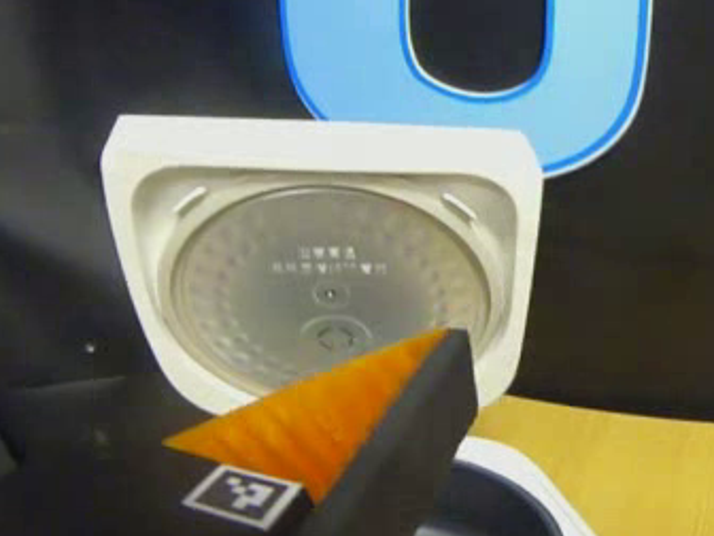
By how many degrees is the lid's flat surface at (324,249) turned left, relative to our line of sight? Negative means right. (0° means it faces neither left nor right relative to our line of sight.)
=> -4
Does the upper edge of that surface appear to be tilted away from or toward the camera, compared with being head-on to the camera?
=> toward the camera
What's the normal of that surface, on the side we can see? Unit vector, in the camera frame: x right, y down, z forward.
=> [0.10, 0.62, -0.78]
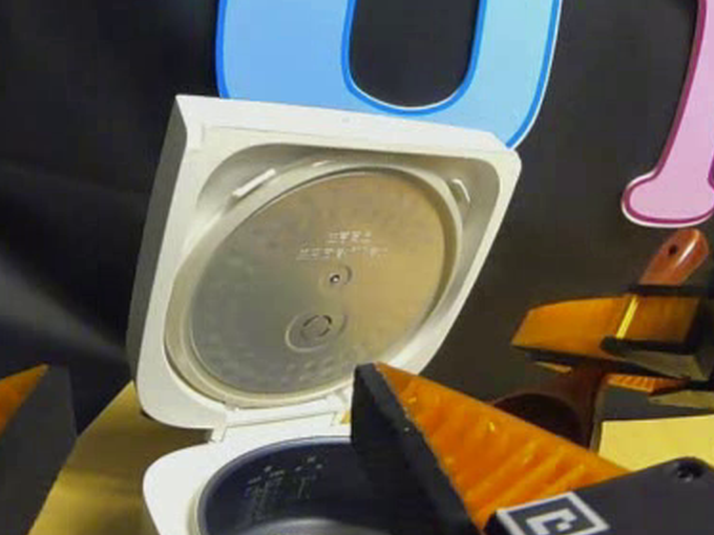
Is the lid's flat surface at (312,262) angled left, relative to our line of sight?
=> no
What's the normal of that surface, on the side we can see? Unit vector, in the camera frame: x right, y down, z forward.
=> [0.52, 0.54, -0.66]
